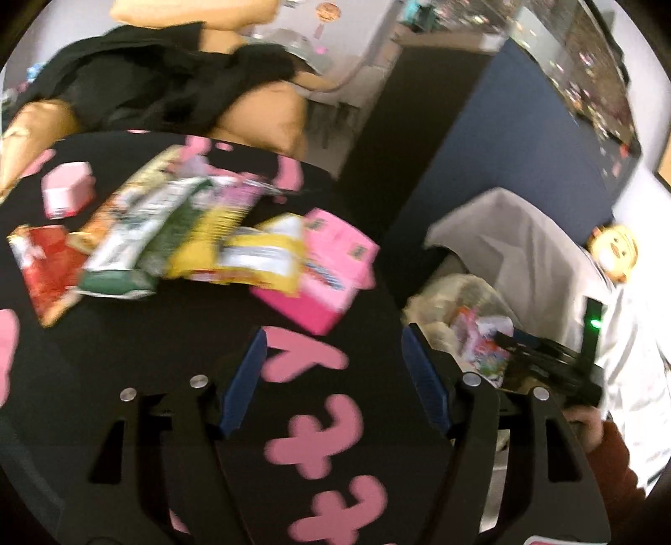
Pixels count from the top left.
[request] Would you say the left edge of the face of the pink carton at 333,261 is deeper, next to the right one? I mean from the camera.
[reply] Nope.
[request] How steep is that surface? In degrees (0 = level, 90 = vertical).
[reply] 3°.
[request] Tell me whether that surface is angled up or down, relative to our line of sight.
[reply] Up.
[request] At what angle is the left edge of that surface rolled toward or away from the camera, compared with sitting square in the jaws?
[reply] Toward by 26°.
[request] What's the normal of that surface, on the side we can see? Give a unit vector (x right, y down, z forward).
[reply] [0.46, -0.60, -0.66]
